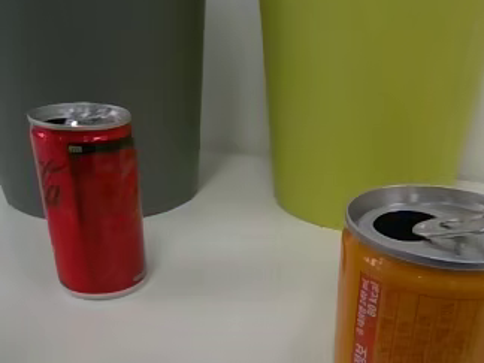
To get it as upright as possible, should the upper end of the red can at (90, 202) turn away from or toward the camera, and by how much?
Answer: 0°
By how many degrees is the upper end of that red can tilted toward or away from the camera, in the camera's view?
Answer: toward the camera by 22°
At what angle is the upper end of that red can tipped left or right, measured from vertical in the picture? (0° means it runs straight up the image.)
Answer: left by 7°
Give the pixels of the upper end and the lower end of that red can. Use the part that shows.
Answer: (77, 102) and (102, 296)
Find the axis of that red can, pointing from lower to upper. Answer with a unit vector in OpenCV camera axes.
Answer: [0.03, -0.94, -0.33]
